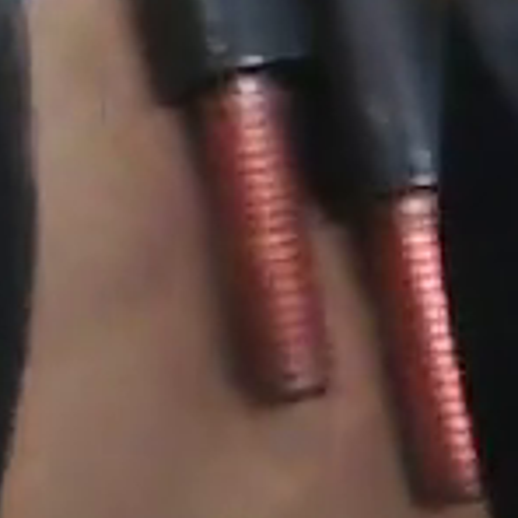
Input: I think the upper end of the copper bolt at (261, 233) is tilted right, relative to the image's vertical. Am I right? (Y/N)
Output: N
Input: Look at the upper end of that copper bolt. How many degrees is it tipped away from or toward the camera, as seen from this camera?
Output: away from the camera by 1°
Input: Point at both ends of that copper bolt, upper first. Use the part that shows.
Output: (232, 75) and (291, 401)
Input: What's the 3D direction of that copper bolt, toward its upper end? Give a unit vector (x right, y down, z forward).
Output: x=-0.18, y=-0.98, z=0.01
